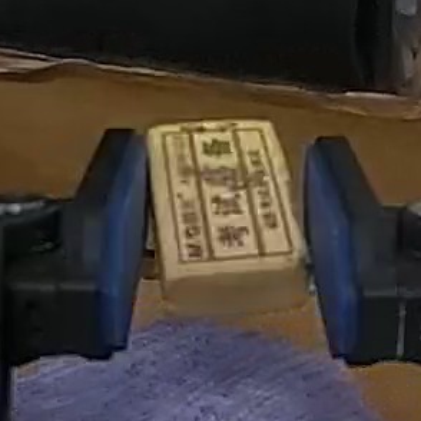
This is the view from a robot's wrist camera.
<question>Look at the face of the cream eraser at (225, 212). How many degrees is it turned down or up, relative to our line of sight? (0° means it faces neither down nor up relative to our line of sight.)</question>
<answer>Up by 47°</answer>
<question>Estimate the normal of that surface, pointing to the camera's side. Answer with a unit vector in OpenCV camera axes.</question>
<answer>[-0.04, -0.73, -0.68]</answer>
